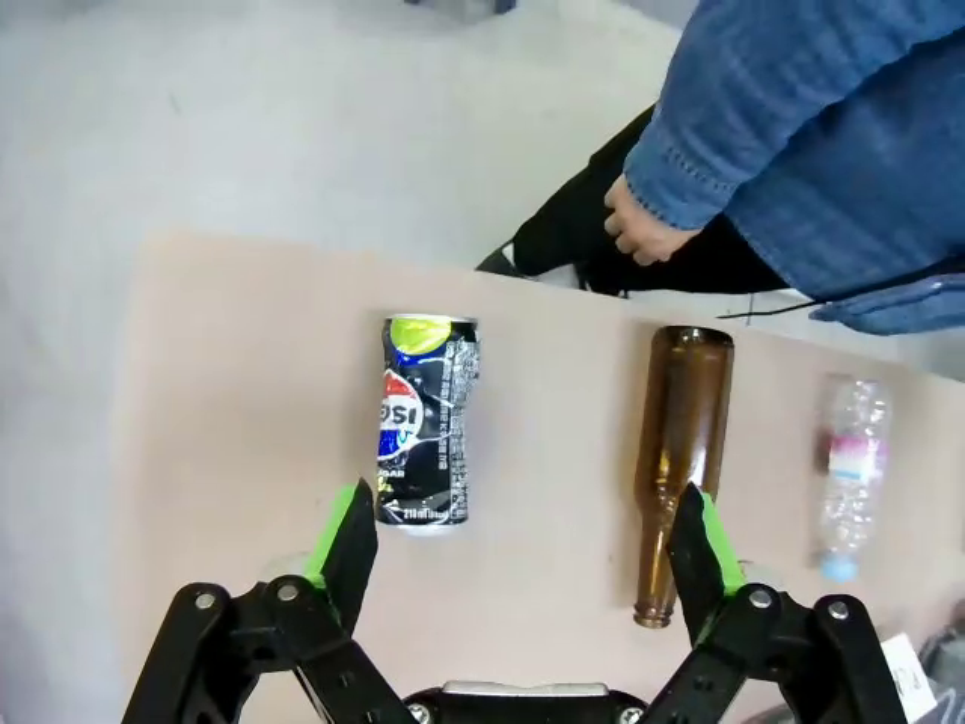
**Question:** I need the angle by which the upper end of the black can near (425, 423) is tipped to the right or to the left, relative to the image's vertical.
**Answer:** 3 deg right.

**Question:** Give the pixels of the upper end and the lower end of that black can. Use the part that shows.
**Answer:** (433, 315) and (420, 532)

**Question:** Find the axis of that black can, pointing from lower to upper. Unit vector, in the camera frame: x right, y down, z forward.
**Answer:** x=0.07, y=-1.00, z=0.02

